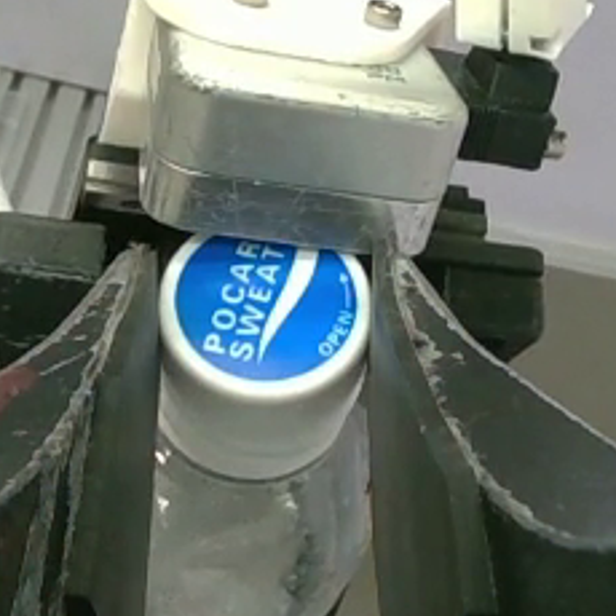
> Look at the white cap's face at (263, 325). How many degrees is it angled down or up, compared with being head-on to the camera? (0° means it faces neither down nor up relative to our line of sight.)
29 degrees up
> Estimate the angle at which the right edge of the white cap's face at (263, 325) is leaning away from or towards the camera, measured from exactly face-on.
4 degrees away from the camera
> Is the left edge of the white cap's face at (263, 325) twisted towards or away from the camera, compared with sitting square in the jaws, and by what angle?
4 degrees towards the camera
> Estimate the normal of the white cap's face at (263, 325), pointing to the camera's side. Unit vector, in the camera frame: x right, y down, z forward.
x=0.09, y=-0.50, z=-0.86
